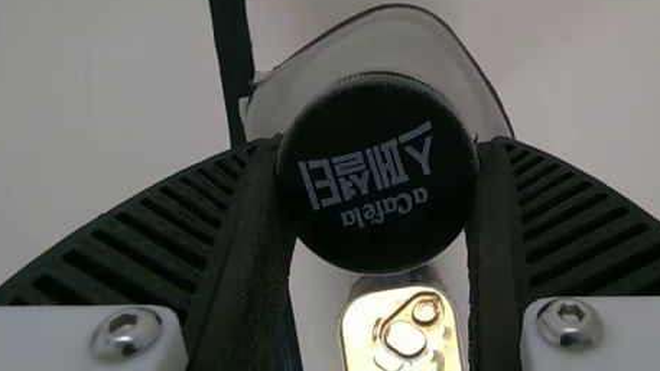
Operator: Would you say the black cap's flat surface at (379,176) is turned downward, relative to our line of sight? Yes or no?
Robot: yes
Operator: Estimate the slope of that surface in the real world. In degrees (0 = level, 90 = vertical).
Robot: 8°
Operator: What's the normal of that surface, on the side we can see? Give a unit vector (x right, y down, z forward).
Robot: x=-0.12, y=0.30, z=-0.95
